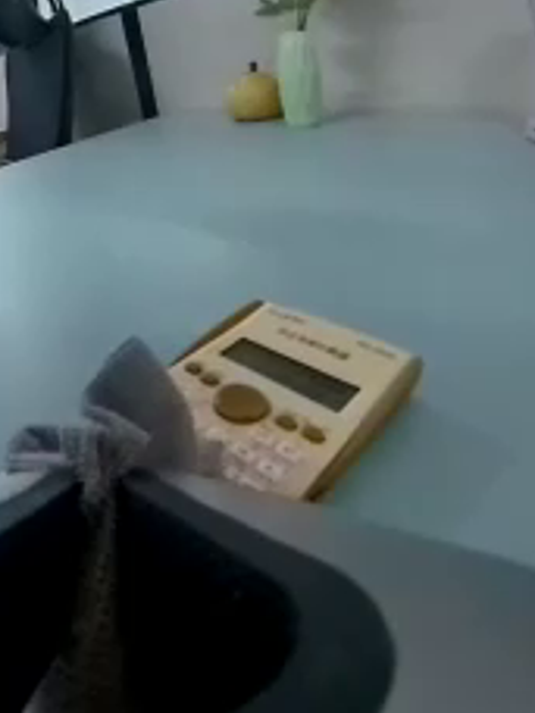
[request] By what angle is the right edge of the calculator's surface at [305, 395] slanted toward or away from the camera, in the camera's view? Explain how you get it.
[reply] Normal (right, down, forward): (-0.06, -0.76, -0.65)
Result: 1° toward
